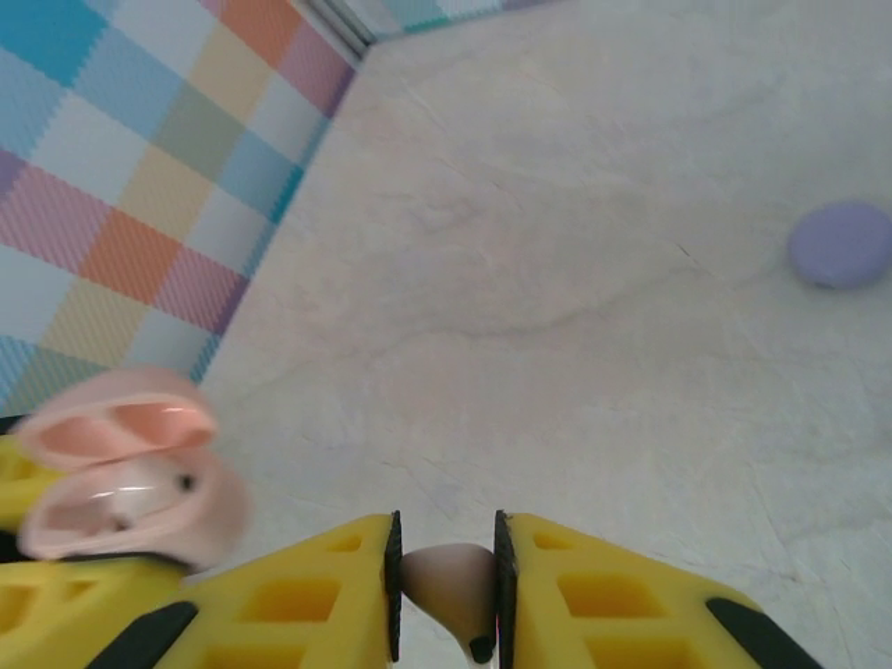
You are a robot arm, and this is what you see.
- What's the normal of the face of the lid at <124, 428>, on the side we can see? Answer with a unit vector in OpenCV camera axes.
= (-0.02, 0.52, -0.85)
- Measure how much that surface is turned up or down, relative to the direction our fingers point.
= 6 degrees down
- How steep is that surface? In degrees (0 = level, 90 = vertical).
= 64 degrees
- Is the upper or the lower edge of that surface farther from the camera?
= lower
